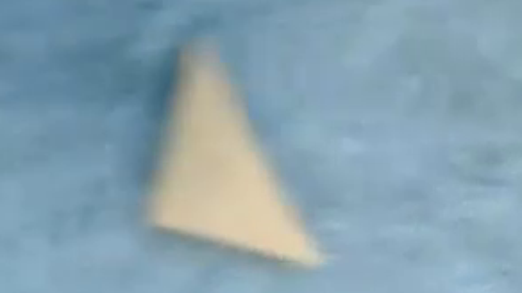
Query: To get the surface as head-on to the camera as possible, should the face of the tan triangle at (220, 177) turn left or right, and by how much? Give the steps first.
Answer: Normal (right, down, forward): [-0.01, 0.25, -0.97]
Result: Turn it 4° right
